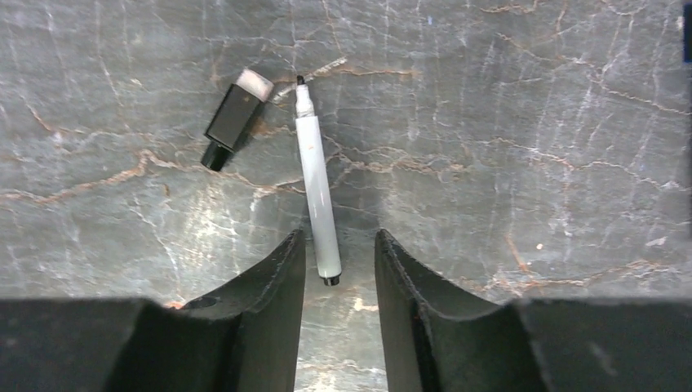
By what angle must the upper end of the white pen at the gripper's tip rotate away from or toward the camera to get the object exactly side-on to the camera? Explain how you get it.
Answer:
Ends: upper column 300, row 76; lower column 333, row 285
Axis, lower to upper (right, down, forward): x=-0.14, y=-0.97, z=-0.21
Result: turn it away from the camera by 10°
